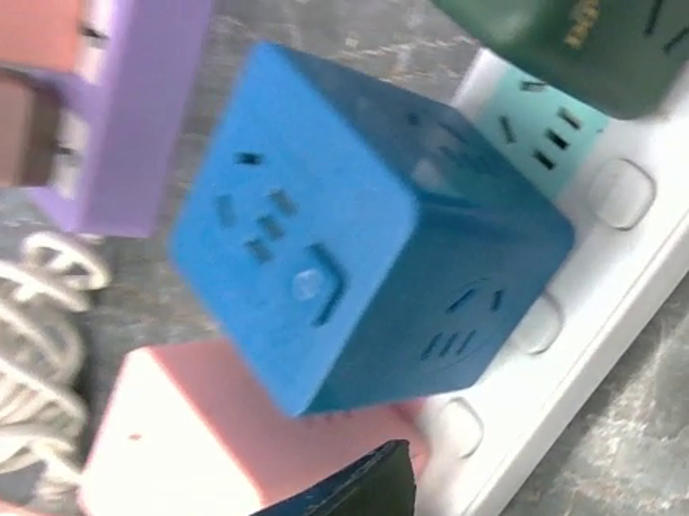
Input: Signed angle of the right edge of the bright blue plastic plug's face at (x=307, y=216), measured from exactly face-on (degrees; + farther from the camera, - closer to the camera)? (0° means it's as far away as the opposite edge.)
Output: -50
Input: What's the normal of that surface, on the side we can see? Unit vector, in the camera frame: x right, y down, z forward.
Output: [-0.74, -0.05, -0.68]
